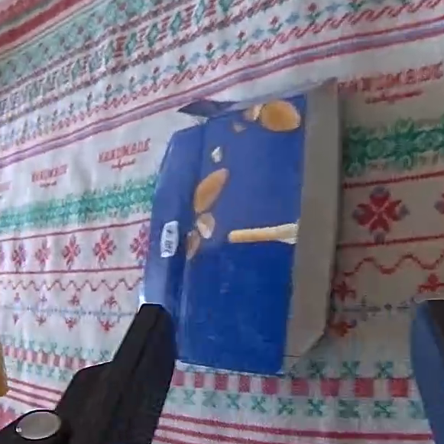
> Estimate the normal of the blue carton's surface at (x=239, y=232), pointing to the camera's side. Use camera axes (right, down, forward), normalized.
x=-0.64, y=-0.25, z=-0.73
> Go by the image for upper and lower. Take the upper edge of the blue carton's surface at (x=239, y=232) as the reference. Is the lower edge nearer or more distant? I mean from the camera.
Nearer.
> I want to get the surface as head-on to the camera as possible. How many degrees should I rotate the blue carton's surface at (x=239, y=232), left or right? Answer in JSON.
{"turn": "right", "degrees": 39}
